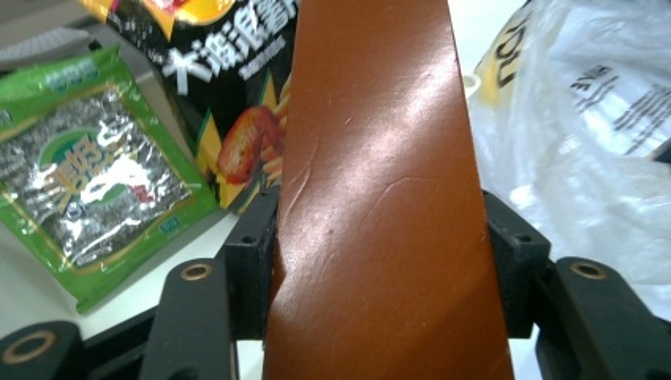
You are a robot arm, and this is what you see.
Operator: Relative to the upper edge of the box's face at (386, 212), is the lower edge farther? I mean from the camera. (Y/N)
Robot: N
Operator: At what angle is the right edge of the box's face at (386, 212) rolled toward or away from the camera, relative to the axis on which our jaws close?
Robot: 3 deg toward the camera
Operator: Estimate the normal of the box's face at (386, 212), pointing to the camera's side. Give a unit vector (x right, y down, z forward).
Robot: x=-0.05, y=-0.41, z=-0.91
